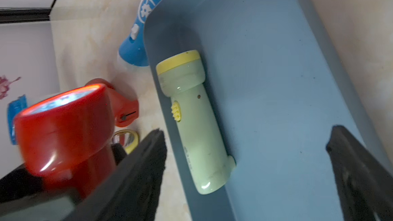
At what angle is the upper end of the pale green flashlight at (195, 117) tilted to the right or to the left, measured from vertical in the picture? left by 18°
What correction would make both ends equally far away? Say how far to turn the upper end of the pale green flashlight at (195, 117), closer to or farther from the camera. turn it farther from the camera by 7°
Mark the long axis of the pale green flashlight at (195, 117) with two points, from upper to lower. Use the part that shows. (175, 55) and (218, 189)
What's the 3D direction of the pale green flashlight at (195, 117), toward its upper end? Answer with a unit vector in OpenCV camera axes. (-0.37, -0.92, -0.09)
